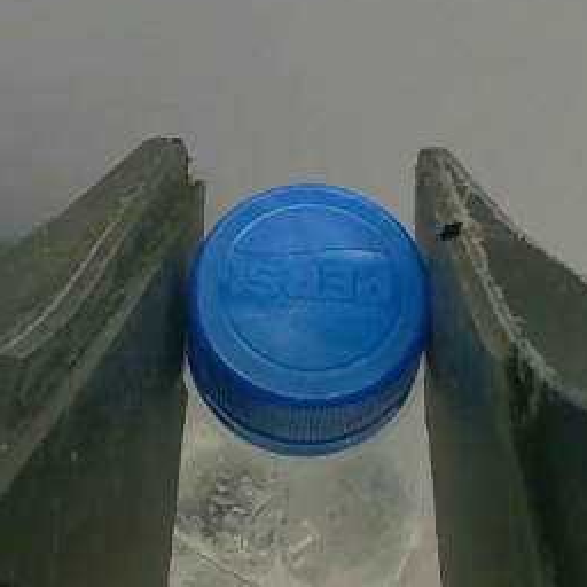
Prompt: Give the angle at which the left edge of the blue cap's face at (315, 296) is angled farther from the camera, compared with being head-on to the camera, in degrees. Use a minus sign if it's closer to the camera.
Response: -4

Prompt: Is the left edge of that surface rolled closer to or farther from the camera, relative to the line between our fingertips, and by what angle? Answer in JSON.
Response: {"direction": "closer", "degrees": 5}

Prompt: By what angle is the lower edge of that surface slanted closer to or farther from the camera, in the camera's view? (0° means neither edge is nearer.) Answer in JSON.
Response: {"direction": "closer", "degrees": 13}

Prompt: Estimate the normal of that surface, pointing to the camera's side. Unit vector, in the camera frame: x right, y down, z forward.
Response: (0.04, -0.23, -0.97)

